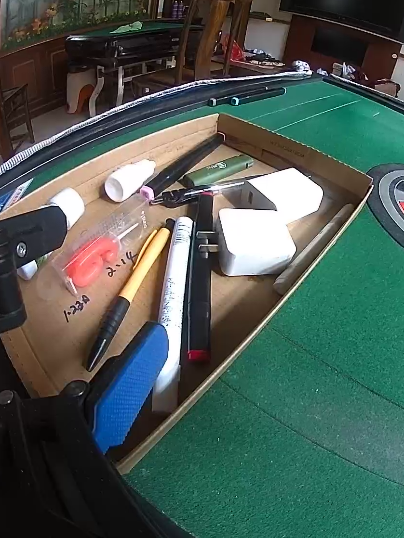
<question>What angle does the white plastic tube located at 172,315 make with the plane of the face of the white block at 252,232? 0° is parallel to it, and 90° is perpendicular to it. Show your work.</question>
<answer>Ends: lower 170,414; upper 184,216
Axis, upper to lower (right, down, forward): [-0.05, 0.80, -0.60]
Other normal: [0.08, -0.61, -0.79]
Result: 1 deg</answer>
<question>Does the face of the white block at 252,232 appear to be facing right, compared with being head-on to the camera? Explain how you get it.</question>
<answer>Normal (right, down, forward): [0.08, -0.61, -0.79]
Result: yes</answer>
